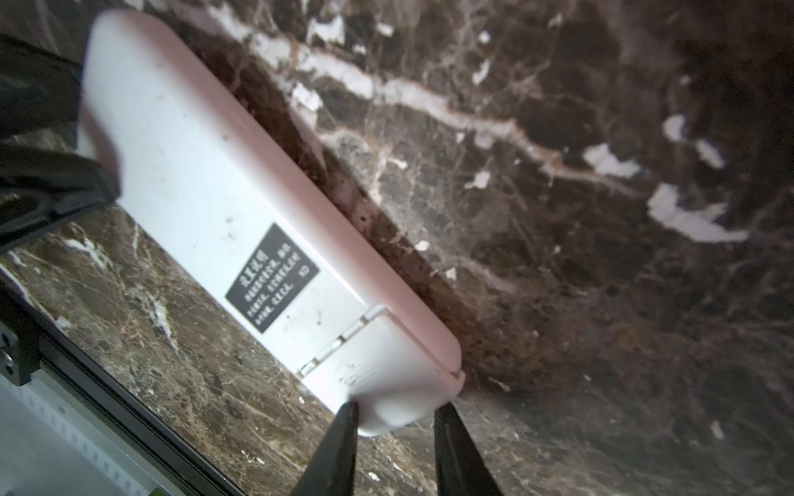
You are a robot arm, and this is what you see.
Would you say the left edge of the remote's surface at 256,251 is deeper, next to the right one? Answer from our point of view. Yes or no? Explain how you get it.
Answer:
Normal (right, down, forward): (-0.26, 0.34, -0.90)
Result: Yes.
